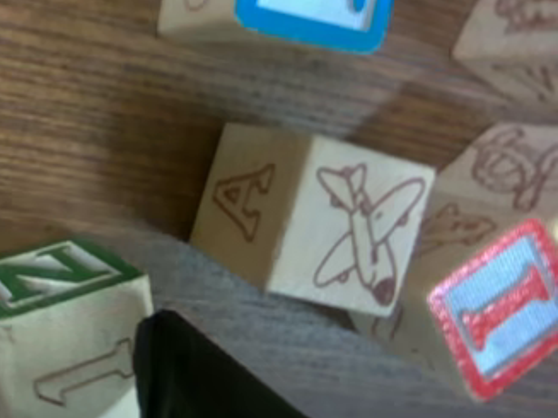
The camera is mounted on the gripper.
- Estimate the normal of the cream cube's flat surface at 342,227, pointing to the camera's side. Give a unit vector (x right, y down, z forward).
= (0.55, 0.20, -0.81)
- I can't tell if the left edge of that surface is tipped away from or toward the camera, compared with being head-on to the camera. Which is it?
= toward the camera
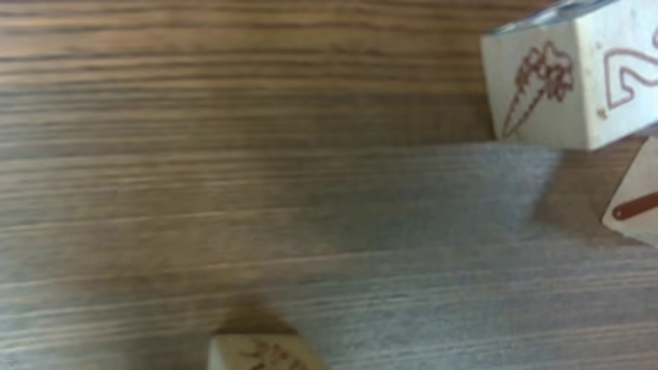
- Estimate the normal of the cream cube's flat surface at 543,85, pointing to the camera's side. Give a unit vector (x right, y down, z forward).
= (-0.88, 0.37, -0.30)
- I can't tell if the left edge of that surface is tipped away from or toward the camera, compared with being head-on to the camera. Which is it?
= away from the camera
